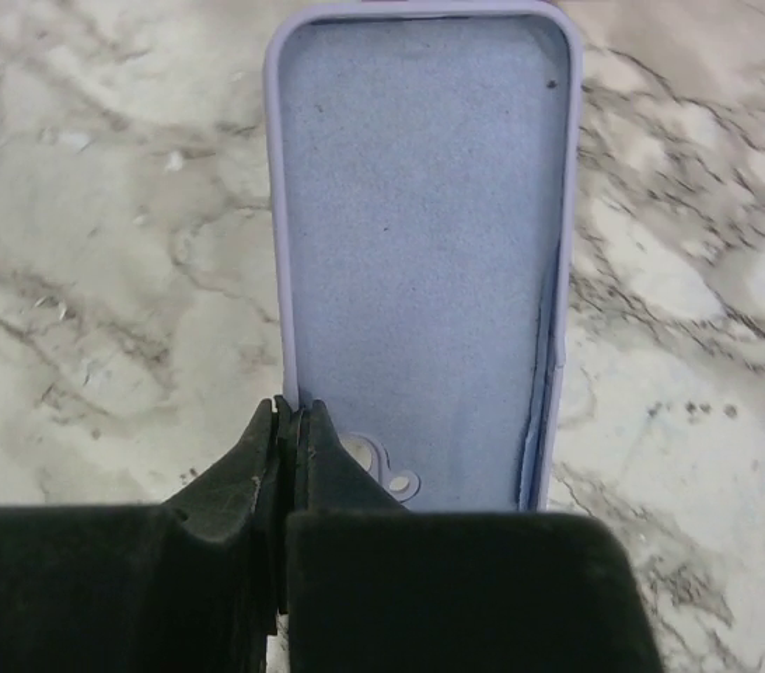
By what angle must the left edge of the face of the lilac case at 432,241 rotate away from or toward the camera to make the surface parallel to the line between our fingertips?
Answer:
Turn it away from the camera by 2 degrees
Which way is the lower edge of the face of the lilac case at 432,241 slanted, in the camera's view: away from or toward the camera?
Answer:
Away from the camera
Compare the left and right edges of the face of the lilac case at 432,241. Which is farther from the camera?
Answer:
The right edge
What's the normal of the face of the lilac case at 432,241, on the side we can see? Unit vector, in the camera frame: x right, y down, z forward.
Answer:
[0.14, 0.33, -0.93]
